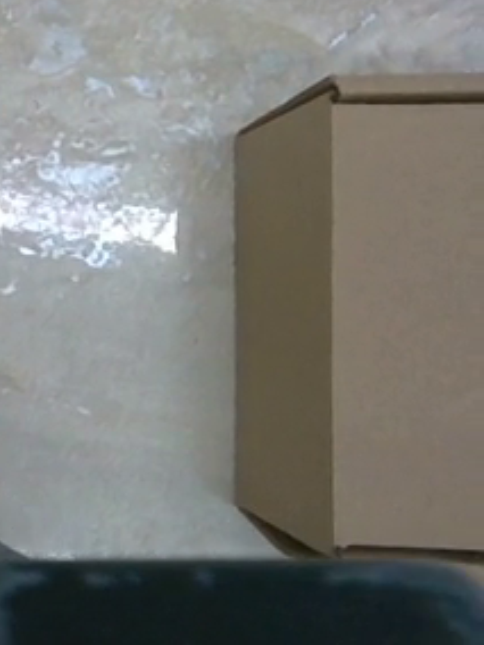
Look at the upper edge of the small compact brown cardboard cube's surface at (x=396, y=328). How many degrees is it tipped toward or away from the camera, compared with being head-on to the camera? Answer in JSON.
{"direction": "toward", "degrees": 1}

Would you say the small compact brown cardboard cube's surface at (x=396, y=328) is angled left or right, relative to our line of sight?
right

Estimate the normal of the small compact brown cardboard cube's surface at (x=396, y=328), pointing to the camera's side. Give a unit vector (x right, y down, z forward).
[0.33, 0.01, -0.95]

